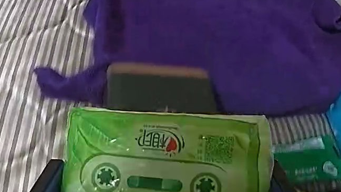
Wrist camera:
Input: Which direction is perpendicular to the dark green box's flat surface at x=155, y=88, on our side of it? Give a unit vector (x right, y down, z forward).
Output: x=0.19, y=-0.62, z=-0.76
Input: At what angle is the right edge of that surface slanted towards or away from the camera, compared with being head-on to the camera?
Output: 11° away
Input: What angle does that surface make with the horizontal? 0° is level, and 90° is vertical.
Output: 2°
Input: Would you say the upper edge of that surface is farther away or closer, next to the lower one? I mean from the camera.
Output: farther away
